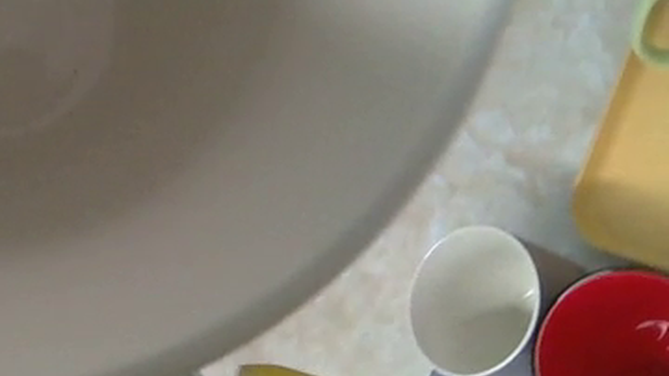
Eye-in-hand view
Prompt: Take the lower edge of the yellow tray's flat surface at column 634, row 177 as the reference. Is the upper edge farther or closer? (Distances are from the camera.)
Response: farther

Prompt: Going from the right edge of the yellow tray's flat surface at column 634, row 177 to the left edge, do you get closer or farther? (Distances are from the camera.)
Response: farther

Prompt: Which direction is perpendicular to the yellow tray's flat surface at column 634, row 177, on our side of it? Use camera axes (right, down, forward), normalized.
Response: [-0.74, -0.30, -0.61]

